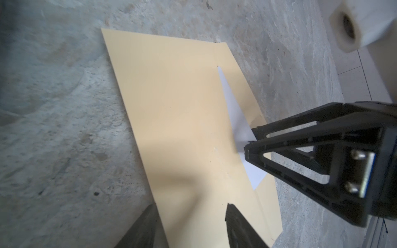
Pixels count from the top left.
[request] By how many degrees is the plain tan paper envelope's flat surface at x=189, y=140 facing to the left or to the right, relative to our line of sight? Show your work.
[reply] Normal (right, down, forward): [0.55, -0.21, -0.81]
Result: 30 deg right
